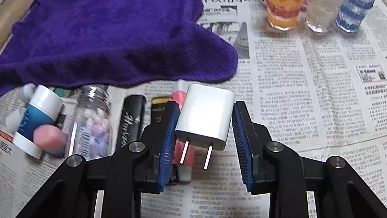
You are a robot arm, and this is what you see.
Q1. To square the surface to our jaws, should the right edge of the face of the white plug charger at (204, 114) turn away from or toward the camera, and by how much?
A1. turn it away from the camera by 1 degree

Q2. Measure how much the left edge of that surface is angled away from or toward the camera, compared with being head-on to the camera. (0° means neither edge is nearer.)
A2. away from the camera by 1 degree

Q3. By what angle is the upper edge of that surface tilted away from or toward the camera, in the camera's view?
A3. away from the camera by 20 degrees

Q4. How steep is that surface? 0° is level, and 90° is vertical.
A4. 8 degrees

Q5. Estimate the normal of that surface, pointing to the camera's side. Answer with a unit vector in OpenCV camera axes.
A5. x=-0.06, y=-0.36, z=-0.93

